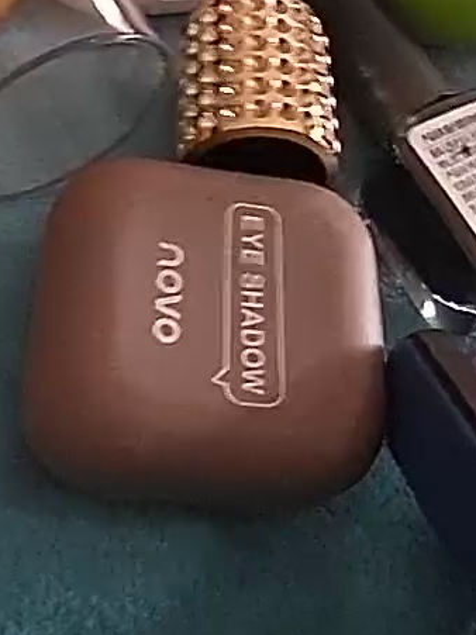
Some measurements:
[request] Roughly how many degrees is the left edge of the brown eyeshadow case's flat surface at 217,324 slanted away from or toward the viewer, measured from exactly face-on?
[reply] Toward by 16°.
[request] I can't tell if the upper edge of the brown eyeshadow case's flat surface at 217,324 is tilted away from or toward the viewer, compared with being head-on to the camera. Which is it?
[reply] Away.
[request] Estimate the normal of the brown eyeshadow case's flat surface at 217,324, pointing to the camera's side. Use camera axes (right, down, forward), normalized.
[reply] x=0.28, y=-0.40, z=-0.87
